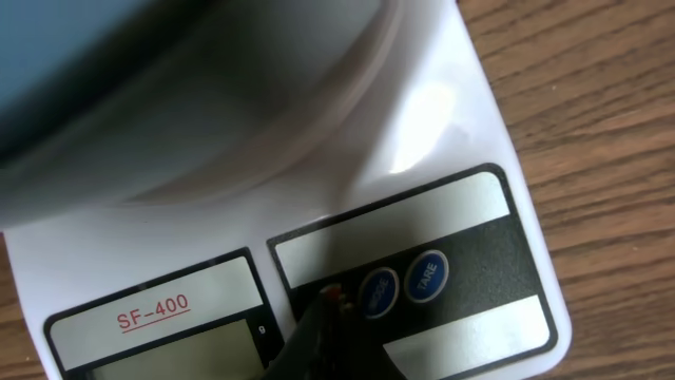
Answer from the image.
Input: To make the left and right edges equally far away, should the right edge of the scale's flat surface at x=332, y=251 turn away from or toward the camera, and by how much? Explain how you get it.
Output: Normal (right, down, forward): [-0.06, 0.02, -1.00]
Result: turn it away from the camera by 4°
